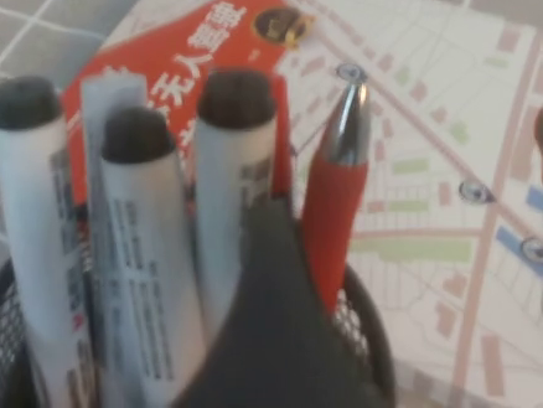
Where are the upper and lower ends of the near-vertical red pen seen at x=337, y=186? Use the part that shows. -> x=360, y=66 and x=315, y=308
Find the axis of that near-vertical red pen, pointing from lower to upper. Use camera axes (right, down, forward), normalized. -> x=0.15, y=-0.91, z=-0.39
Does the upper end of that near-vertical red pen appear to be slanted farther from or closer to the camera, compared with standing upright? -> Farther
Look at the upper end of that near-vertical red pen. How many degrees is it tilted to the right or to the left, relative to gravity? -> Right by 4 deg
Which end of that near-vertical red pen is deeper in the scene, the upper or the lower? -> Lower
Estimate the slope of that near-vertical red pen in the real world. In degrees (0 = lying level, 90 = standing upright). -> 57 deg
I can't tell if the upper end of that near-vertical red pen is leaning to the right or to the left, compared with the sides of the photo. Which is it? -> Right
